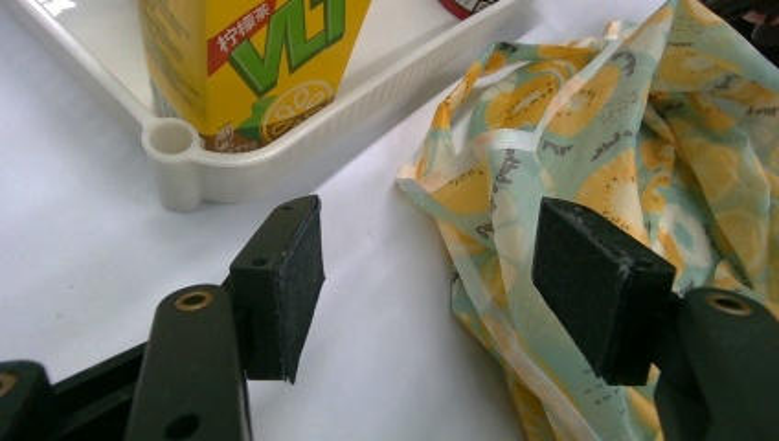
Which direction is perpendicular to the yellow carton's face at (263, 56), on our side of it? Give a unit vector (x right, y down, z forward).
[0.64, 0.75, -0.16]
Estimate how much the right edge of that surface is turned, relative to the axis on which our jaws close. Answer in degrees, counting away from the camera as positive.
40
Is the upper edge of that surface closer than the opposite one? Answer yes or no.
yes
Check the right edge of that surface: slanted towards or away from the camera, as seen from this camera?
away
